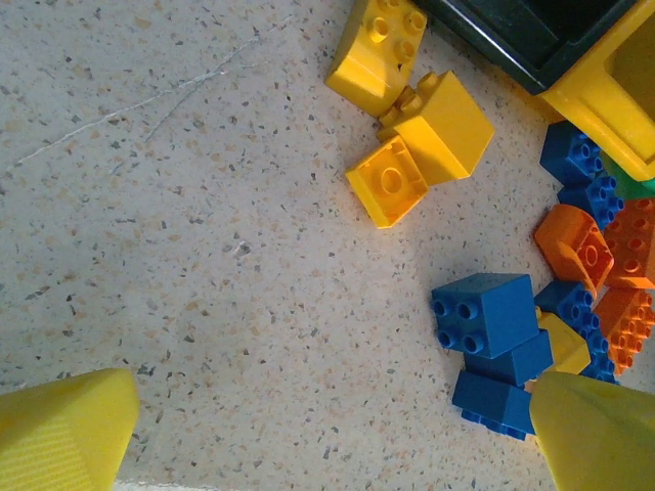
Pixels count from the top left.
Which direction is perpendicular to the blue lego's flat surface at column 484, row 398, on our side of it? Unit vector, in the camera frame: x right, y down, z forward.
x=-0.80, y=-0.36, z=-0.48
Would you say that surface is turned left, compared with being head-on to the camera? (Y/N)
Y
